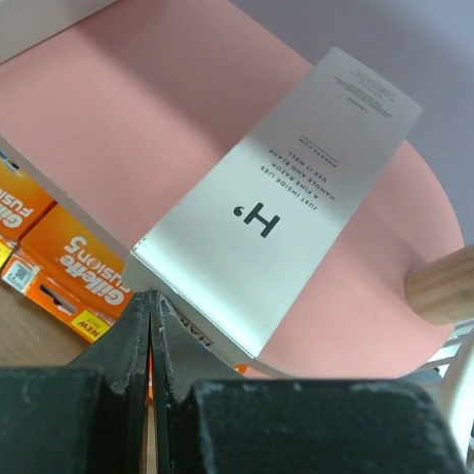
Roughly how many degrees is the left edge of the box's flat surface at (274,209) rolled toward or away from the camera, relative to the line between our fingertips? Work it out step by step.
Normal (right, down, forward): x=0.37, y=-0.43, z=-0.82
Line between the fingertips: x=0.98, y=0.00, z=0.20
Result: toward by 11°
